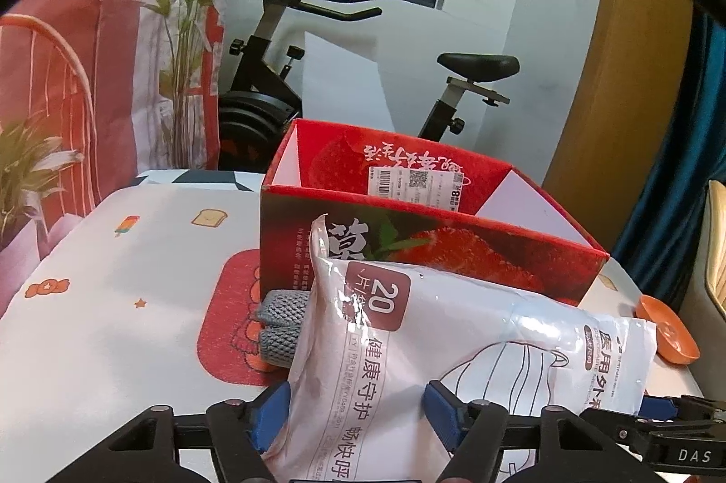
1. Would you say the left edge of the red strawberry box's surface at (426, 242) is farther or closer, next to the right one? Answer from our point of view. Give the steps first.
Normal (right, down, forward): x=0.07, y=0.51, z=-0.86
Result: Closer
